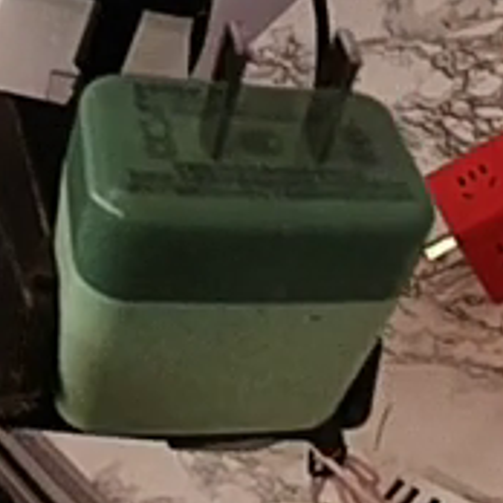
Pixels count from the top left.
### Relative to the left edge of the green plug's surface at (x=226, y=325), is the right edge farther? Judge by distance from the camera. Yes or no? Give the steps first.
Normal (right, down, forward): (0.21, 0.70, -0.68)
Result: Yes

